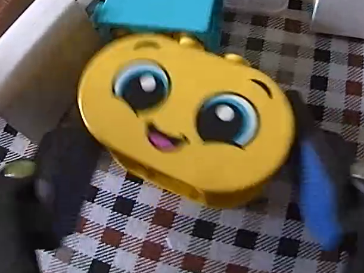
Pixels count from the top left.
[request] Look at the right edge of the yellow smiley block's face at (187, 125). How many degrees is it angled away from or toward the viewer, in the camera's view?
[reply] Toward by 3°
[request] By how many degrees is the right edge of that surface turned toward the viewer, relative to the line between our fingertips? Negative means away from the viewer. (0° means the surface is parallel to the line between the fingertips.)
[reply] 2
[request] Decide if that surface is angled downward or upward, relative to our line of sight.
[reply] Up
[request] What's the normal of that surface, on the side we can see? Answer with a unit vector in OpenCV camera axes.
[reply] (-0.05, -0.35, -0.94)
